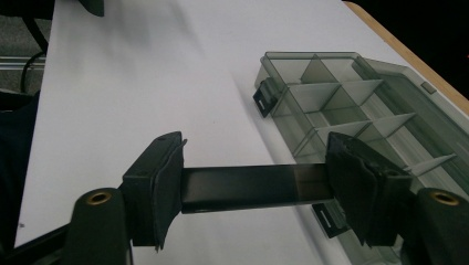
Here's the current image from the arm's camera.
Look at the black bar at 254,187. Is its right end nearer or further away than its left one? further away
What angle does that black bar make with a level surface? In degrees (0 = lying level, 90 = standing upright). 11 degrees
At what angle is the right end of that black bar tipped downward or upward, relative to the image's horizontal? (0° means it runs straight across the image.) upward by 4 degrees
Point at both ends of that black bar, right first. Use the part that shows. 330,182 and 181,192
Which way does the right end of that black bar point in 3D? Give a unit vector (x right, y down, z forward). x=0.99, y=-0.04, z=0.09
